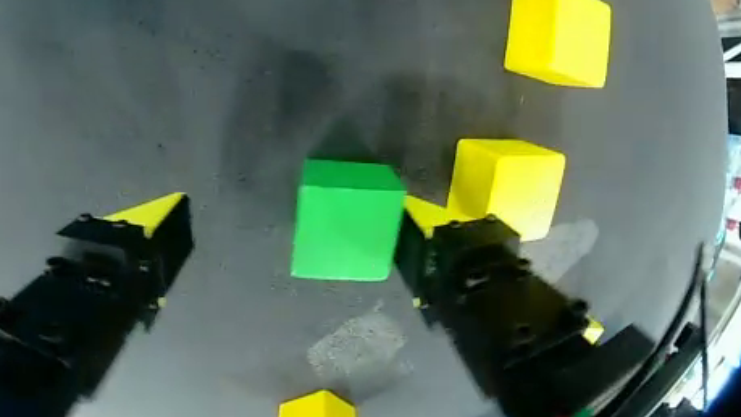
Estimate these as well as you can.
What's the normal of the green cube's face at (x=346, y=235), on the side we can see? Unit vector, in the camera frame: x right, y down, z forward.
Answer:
(0.15, 0.37, -0.92)
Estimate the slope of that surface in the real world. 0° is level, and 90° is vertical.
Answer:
2 degrees
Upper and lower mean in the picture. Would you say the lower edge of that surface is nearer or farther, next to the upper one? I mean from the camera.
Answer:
farther
